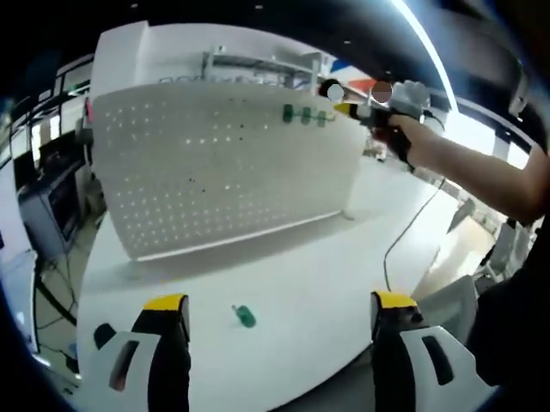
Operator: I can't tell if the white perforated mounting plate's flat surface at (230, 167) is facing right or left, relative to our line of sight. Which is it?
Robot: right
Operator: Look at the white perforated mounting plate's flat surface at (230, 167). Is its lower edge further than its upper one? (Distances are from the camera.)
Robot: yep
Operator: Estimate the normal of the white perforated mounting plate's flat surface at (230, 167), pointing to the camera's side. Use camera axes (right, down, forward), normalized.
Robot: x=0.49, y=0.48, z=-0.73
